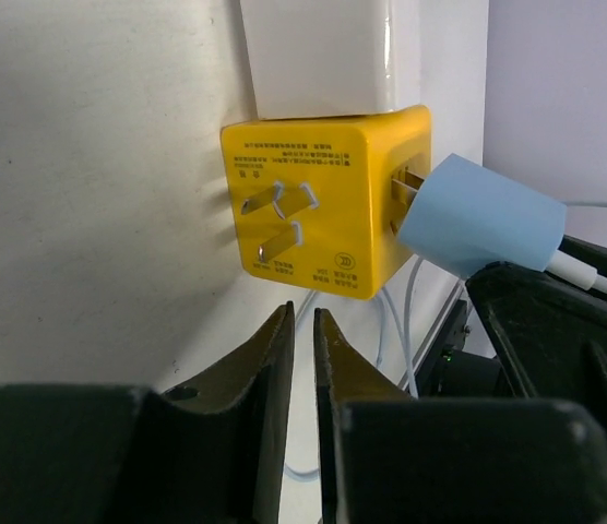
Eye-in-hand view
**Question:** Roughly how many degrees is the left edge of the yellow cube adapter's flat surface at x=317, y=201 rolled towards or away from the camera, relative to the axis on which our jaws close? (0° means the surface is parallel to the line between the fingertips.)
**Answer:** 30 degrees away

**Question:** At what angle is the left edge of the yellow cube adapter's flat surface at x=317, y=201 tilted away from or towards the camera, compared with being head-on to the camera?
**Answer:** 33 degrees away

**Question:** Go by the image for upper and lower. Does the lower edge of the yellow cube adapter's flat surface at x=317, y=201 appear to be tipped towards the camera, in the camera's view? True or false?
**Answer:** false

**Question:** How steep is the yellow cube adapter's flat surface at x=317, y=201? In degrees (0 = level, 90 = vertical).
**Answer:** 89 degrees

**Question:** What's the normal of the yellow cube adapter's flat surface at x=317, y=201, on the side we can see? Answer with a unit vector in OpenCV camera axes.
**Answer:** [-0.55, 0.37, -0.75]

